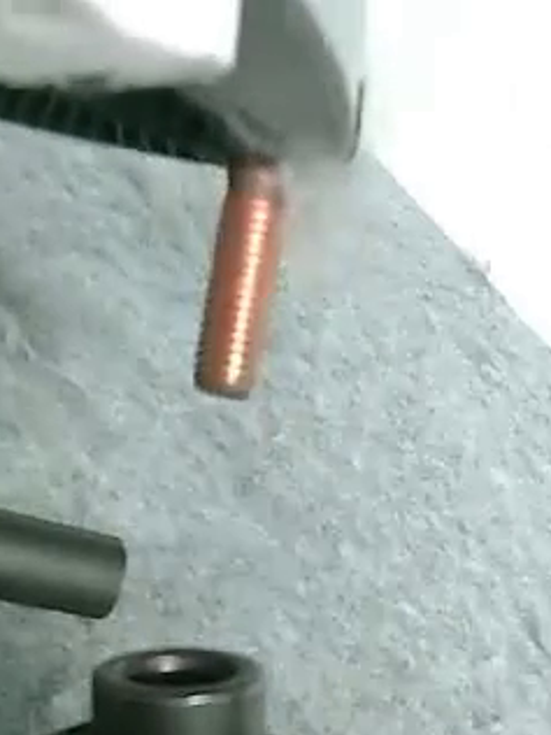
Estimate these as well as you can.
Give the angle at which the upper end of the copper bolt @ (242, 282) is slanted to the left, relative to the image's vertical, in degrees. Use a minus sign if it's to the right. -10
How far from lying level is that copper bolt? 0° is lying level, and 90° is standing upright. 45°.
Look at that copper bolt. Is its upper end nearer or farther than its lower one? Farther.
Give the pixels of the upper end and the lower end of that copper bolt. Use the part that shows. (263, 162) and (222, 396)
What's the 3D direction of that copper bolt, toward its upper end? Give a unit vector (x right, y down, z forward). [0.17, -0.98, 0.10]
